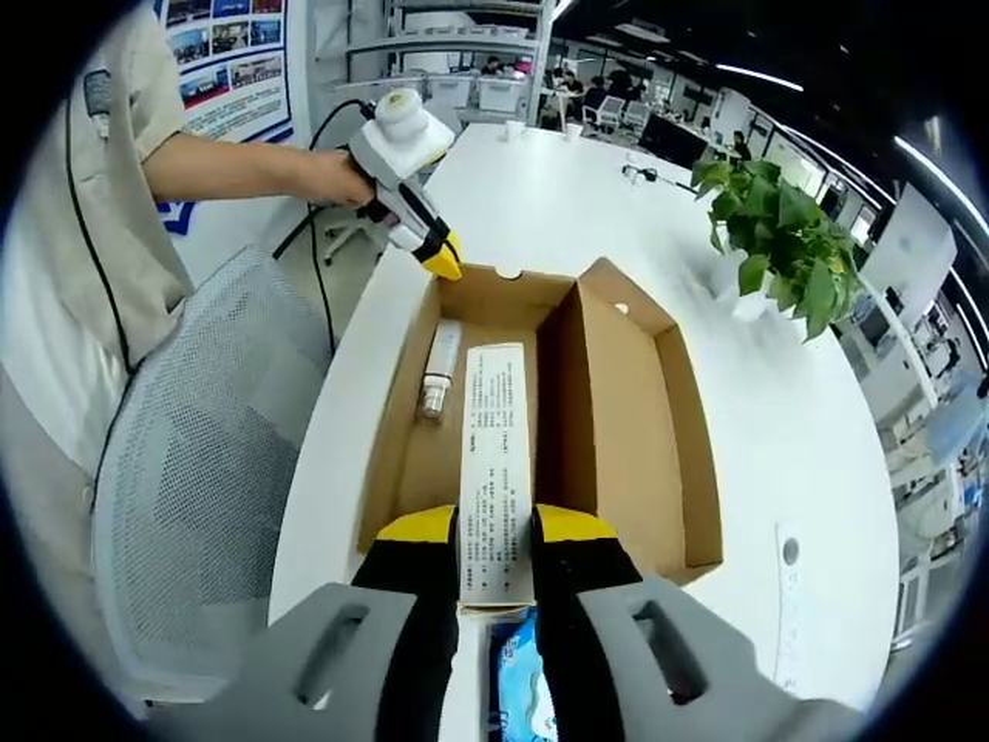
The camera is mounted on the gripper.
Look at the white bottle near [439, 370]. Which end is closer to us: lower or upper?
lower

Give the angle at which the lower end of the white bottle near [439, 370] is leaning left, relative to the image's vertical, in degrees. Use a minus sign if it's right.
14

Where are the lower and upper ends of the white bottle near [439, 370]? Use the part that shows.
[428, 419] and [451, 321]

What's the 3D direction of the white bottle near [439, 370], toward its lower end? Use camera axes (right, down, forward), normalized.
(-0.11, 0.83, -0.54)

